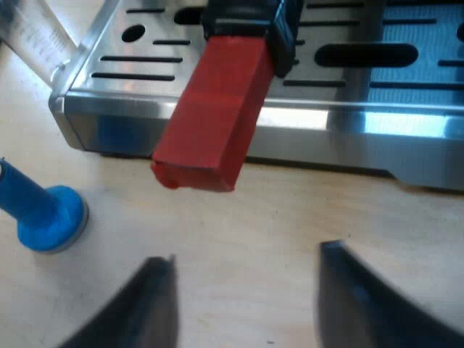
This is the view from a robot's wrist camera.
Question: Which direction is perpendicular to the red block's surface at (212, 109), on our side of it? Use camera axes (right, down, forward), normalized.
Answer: (-0.26, -0.47, -0.84)

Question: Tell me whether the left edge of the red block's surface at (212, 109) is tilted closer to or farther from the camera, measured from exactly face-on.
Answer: Farther.

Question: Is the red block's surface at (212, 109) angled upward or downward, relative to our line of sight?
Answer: Up.

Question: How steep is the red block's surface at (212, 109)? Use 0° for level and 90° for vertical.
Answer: 3°.

